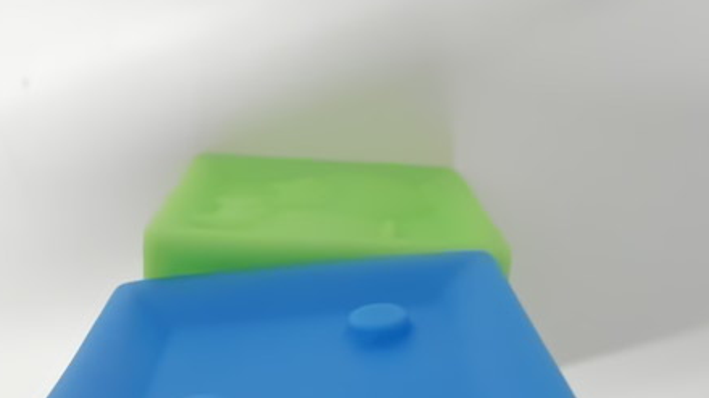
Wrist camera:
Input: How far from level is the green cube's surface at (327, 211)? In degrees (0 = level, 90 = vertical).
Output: 90 deg
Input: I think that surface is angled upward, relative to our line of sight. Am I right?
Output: Yes
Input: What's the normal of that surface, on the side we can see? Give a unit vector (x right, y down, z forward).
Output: (0.05, -0.97, -0.24)
